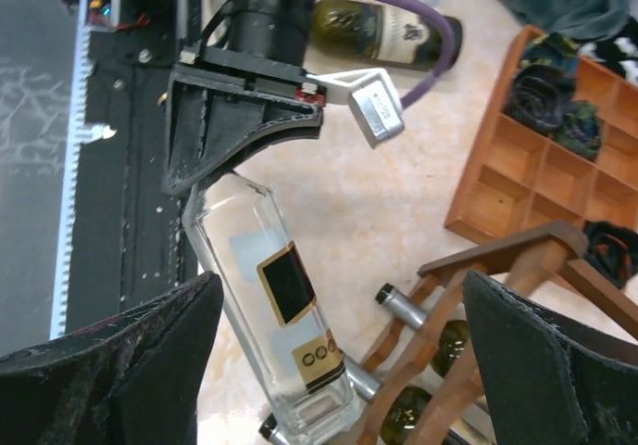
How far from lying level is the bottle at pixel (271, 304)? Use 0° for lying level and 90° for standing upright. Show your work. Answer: Ends: upper (215, 177); lower (332, 438)
Axis, lower to upper (right, down, forward): x=-0.38, y=-0.92, z=-0.10
Up: x=0.14, y=-0.22, z=-0.97
Result: 14°
